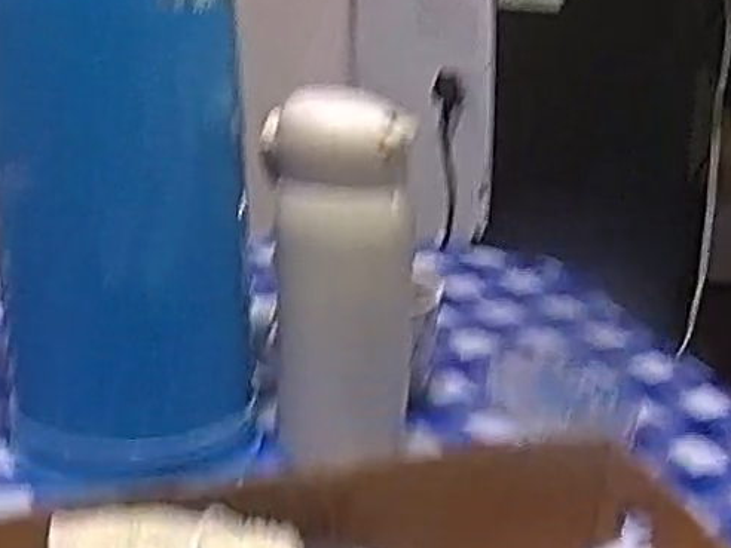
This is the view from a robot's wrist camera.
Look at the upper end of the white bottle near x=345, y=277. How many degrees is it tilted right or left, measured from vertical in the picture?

1 degree left

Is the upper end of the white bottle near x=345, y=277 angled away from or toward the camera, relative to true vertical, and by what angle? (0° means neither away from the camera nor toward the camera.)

0 degrees

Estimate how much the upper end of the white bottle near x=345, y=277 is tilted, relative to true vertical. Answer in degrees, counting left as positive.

2

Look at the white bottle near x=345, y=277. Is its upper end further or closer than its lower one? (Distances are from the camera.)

closer

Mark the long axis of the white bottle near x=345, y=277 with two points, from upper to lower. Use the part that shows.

x=337, y=88 and x=346, y=468

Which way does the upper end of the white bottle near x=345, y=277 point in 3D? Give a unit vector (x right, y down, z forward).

x=0.01, y=-0.95, z=-0.32

